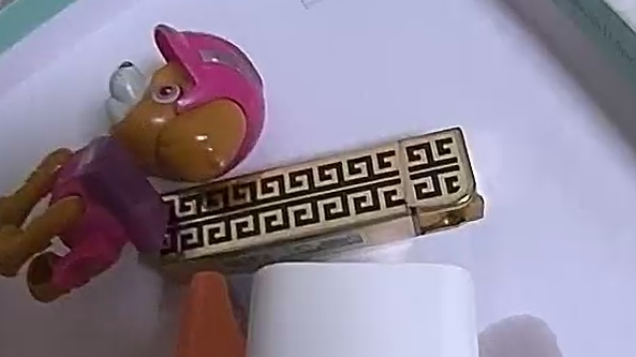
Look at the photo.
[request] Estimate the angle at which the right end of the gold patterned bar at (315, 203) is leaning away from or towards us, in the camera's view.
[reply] 8 degrees towards us
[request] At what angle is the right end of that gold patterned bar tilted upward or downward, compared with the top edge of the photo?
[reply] 14 degrees upward
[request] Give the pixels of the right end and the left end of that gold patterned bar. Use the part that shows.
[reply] (475, 163) and (155, 244)
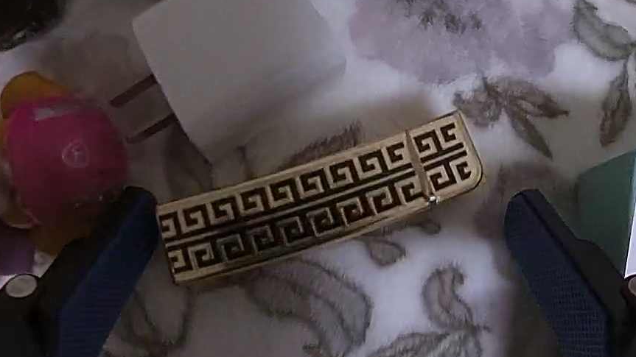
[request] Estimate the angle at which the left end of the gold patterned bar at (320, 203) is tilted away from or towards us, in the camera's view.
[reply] 0 degrees
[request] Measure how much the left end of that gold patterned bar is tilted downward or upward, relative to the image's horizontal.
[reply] 19 degrees downward
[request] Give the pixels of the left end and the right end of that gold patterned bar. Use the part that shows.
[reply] (164, 250) and (474, 144)
